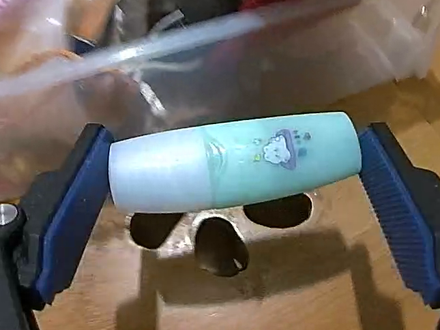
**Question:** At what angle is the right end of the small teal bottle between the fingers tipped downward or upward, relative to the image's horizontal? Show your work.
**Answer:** Ends: right (358, 141); left (109, 181)
Result: Up by 9 deg

